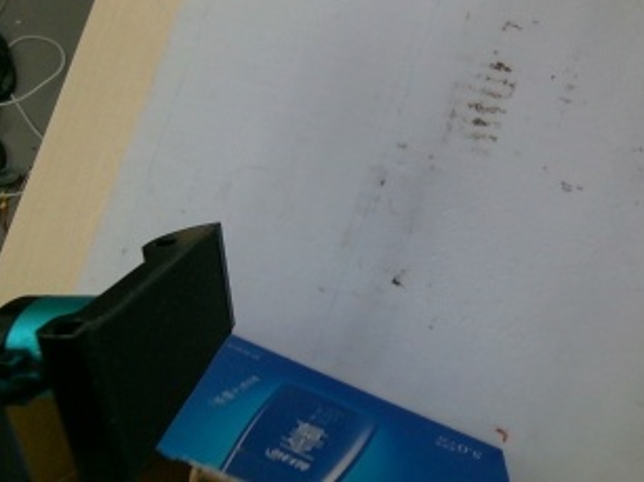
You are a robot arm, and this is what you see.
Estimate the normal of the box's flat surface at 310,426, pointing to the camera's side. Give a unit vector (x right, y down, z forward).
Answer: x=0.35, y=-0.93, z=-0.08
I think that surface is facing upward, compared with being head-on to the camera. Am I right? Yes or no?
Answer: yes
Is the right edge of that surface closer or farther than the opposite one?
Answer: farther
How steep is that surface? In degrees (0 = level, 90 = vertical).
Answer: 89 degrees
